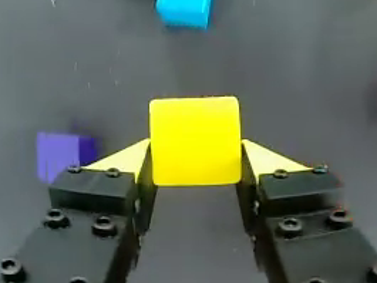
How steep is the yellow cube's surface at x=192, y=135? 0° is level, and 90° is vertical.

26°

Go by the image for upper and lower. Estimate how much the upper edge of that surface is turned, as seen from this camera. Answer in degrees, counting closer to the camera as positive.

-23

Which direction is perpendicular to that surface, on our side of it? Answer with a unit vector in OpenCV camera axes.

[-0.01, -0.38, -0.93]

